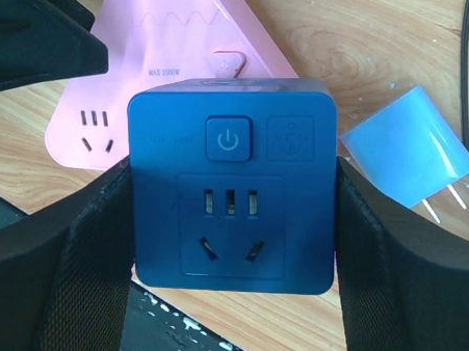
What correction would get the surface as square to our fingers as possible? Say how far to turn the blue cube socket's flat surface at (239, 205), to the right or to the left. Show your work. Normal (right, down, forward): [-0.13, 0.23, -0.96]
Fingers: [0.03, -0.85, 0.53]
Result: Turn it right by 6°
